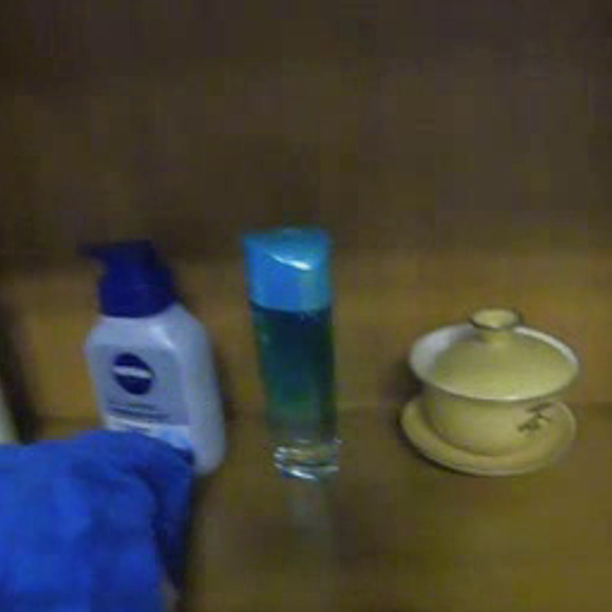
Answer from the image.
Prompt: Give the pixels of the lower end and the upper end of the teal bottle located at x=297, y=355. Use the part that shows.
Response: x=308, y=482 and x=285, y=228

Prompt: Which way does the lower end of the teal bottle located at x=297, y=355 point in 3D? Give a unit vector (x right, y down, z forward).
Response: (0.06, 0.89, 0.45)

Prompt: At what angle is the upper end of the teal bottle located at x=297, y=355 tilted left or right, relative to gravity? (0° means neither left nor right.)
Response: 1° right

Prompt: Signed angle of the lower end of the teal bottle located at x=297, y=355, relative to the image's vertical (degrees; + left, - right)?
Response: -5

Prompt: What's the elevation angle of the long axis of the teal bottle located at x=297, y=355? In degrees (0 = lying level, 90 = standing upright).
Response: 86°

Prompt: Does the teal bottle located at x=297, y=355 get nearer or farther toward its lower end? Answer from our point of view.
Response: farther

